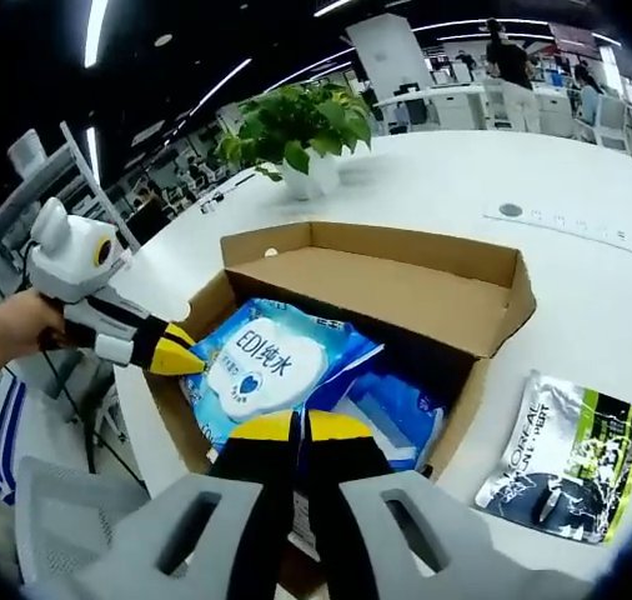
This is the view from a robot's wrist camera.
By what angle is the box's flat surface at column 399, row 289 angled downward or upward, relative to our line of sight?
70° up.
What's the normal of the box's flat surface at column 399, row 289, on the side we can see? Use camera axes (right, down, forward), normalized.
x=-0.04, y=-0.92, z=-0.38
